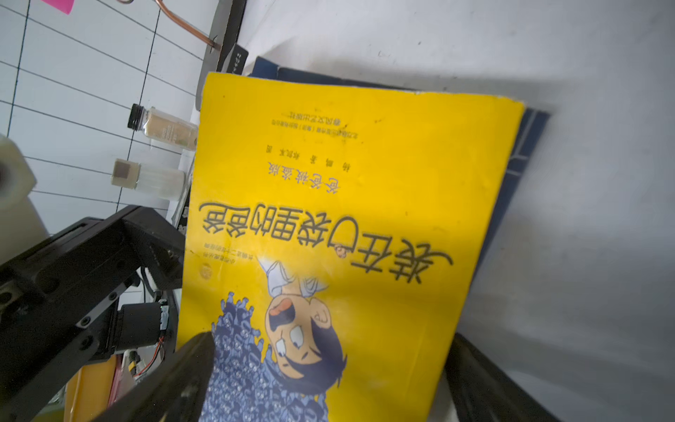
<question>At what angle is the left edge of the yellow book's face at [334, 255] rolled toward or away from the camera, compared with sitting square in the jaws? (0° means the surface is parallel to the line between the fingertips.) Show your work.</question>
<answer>Normal (right, down, forward): [-0.35, -0.02, -0.94]
Line between the fingertips: [1.00, 0.01, 0.03]
Result: 22° away</answer>
